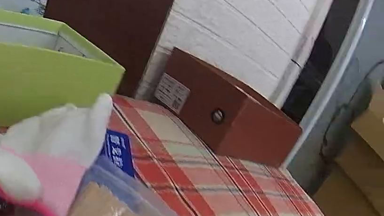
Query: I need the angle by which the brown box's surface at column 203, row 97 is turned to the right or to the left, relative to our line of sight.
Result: 35° left
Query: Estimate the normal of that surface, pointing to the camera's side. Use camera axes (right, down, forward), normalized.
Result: [-0.59, -0.16, -0.80]
